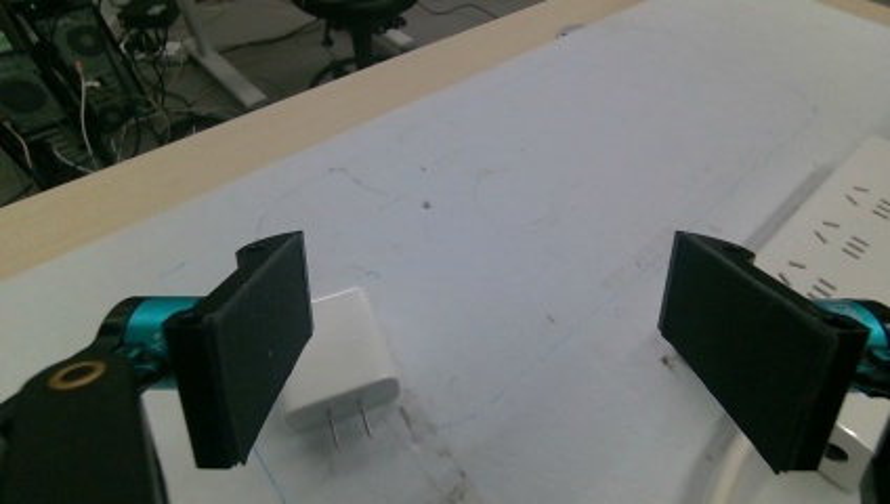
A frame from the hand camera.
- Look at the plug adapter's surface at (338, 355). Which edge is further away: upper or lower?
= the upper edge
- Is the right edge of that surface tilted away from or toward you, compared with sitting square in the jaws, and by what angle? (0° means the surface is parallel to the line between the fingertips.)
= away from me by 2 degrees
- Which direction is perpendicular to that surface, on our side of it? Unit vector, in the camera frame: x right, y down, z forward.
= (0.03, -0.62, -0.79)
